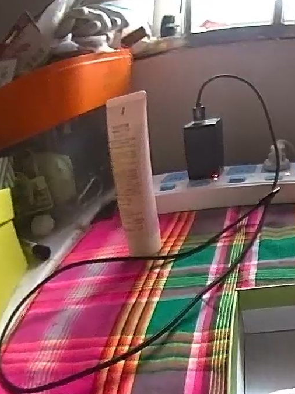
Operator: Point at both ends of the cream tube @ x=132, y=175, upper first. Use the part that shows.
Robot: x=127, y=94 and x=146, y=257
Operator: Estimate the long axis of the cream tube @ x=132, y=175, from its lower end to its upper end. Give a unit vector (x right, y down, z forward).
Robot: (-0.19, -0.95, -0.23)
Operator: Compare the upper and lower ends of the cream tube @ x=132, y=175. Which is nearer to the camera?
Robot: The upper end
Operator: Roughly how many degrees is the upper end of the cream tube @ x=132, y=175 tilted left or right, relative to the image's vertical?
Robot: Left by 7°
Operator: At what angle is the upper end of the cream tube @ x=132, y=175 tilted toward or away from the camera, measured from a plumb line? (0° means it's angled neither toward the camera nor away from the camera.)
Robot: Away from the camera by 5°
